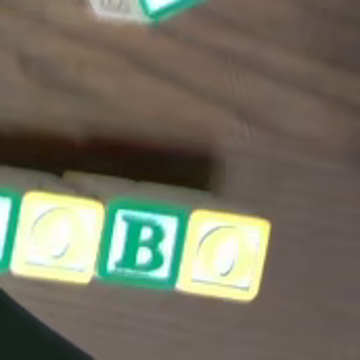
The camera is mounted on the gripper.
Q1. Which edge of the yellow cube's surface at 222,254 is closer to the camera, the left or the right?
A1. left

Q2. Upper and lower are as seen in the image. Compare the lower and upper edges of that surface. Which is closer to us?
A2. upper

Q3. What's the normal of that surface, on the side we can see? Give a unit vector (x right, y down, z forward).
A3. x=0.58, y=0.27, z=-0.77

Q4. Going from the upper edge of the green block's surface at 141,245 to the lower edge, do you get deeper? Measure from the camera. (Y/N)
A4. Y

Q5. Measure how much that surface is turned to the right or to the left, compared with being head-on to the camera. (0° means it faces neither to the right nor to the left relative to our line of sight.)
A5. 35 degrees right

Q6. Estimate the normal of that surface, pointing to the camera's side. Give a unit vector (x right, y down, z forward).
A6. x=0.58, y=0.26, z=-0.77

